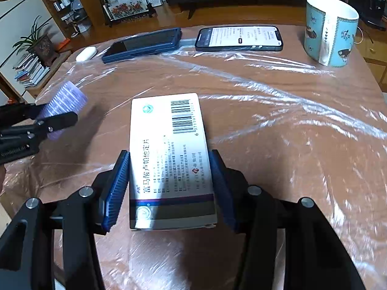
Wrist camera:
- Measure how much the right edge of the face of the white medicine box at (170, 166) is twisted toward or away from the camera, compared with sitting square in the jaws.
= 4 deg toward.
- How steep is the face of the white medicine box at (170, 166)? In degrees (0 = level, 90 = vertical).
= 15 deg.
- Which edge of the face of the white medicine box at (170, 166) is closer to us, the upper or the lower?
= Lower.
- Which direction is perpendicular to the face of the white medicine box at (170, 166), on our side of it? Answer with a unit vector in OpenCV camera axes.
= [0.04, -0.40, -0.92]
